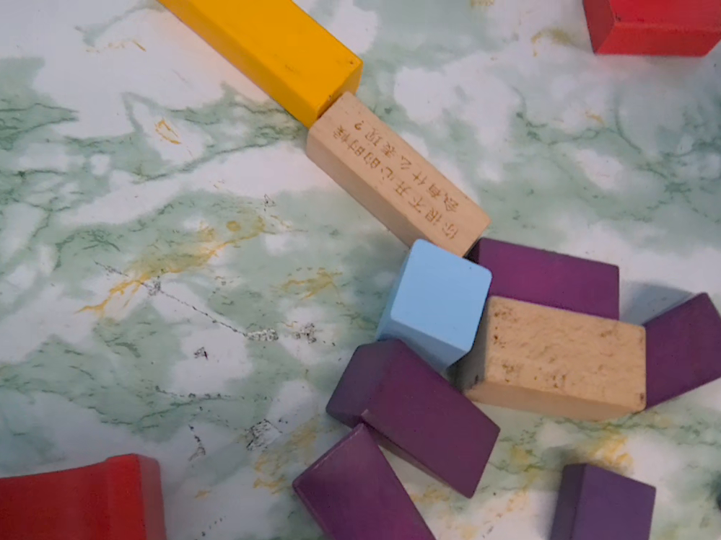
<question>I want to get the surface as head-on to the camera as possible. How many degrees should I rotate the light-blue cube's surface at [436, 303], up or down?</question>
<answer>Turn it 21 degrees down</answer>
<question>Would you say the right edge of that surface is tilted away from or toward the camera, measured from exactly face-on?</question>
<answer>Away from the camera</answer>
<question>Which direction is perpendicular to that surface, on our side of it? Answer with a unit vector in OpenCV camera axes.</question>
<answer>[0.18, -0.39, -0.90]</answer>
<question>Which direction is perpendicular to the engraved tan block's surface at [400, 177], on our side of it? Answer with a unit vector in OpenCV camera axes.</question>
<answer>[0.17, -0.40, -0.90]</answer>
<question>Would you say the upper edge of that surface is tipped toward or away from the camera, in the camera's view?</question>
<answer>Away from the camera</answer>
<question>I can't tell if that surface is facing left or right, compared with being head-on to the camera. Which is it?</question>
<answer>Right</answer>
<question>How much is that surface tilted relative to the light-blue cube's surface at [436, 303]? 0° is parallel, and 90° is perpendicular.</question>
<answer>0 degrees</answer>
